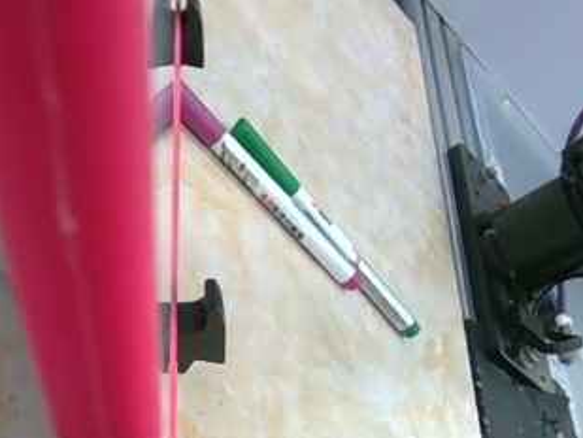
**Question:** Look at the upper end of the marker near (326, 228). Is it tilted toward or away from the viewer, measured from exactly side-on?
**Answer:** Toward.

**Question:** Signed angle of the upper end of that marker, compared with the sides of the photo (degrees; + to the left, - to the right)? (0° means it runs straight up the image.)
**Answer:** 40

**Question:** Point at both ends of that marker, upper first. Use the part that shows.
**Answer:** (236, 121) and (415, 335)

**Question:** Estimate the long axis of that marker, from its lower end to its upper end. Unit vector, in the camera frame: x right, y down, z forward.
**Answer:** [-0.60, -0.70, -0.39]

